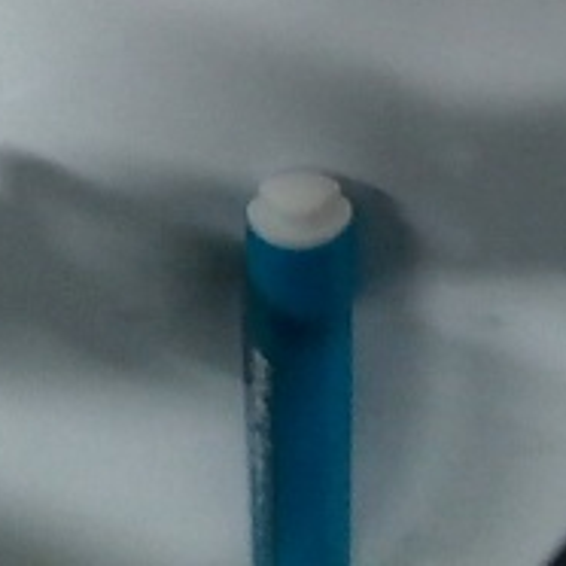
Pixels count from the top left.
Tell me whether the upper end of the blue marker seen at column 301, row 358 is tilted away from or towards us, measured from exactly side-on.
Towards.
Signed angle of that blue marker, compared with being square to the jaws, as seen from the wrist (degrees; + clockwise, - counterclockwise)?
1
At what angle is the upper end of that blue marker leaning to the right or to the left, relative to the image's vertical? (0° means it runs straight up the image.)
0 degrees.
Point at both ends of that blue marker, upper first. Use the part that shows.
column 300, row 174 and column 302, row 565
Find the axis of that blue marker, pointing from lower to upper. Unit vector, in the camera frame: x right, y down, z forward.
x=-0.02, y=-0.84, z=-0.54
